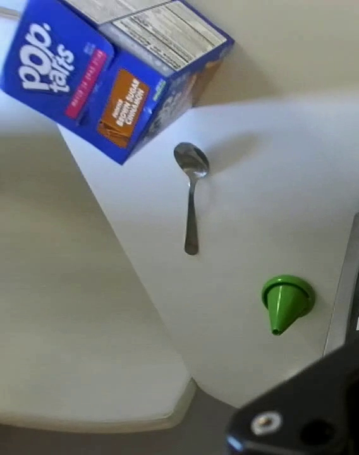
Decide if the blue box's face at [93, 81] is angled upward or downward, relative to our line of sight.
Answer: downward
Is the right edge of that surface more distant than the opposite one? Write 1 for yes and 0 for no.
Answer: 0
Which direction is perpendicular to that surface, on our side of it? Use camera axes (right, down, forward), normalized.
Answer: [-0.37, 0.58, -0.73]
